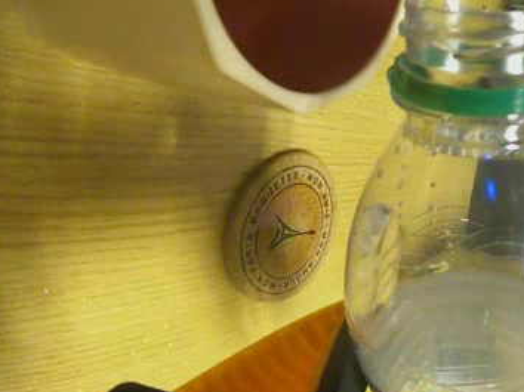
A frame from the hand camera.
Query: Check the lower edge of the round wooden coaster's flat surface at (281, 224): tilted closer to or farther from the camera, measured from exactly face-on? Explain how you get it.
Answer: Normal (right, down, forward): x=0.77, y=0.15, z=-0.62
Result: Farther.
